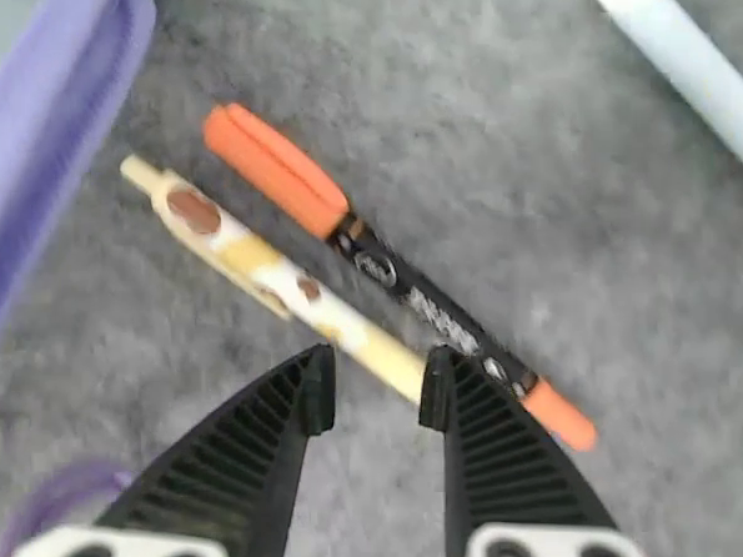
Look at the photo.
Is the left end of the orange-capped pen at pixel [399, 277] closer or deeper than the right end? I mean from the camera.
closer

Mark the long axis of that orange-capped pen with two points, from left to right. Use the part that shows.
[211, 111] and [593, 447]

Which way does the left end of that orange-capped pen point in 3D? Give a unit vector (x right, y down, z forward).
[-0.74, -0.64, -0.20]

